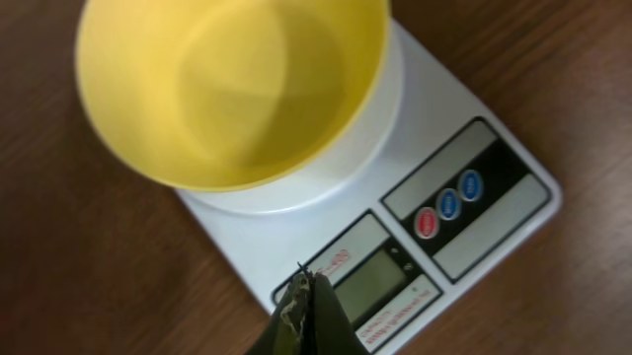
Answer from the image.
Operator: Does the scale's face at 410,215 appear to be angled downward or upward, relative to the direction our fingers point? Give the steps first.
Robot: Normal (right, down, forward): [-0.06, -0.07, -1.00]
Fingers: [0.00, -0.44, 0.90]
Result: up
